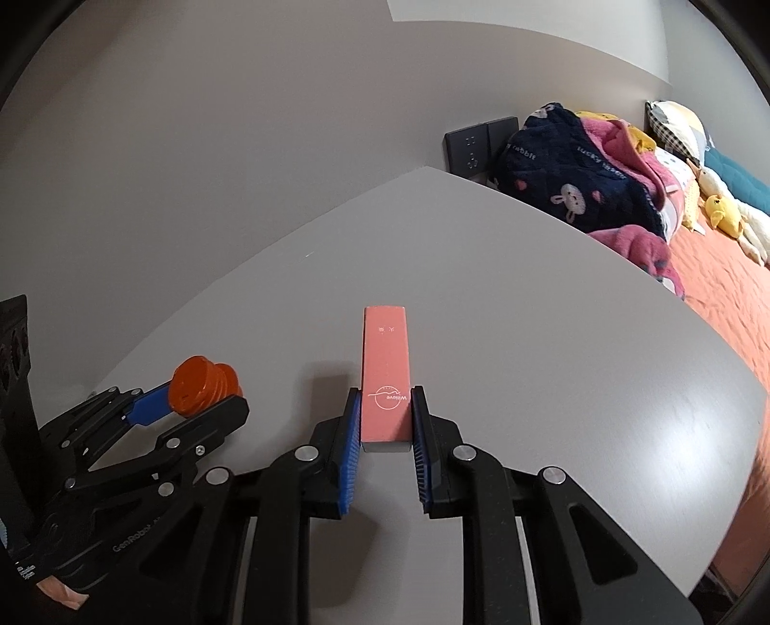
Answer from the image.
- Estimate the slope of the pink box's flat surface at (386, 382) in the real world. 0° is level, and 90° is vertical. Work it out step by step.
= Normal (right, down, forward): (-0.05, -0.65, -0.76)
Up: (-0.23, -0.64, -0.74)
Result: 10°.
